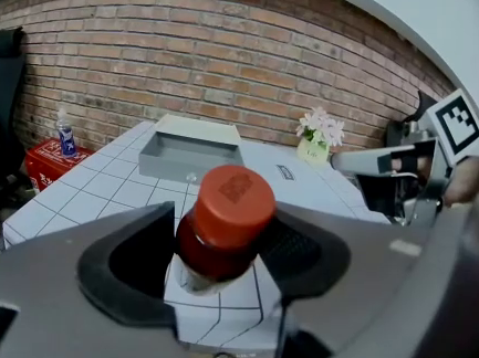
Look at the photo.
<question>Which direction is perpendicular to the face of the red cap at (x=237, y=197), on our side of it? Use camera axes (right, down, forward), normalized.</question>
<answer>x=0.31, y=-0.57, z=-0.76</answer>
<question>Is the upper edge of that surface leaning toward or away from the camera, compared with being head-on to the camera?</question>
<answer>Away from the camera</answer>
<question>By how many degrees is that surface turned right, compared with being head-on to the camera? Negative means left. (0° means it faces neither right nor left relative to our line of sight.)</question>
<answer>20</answer>
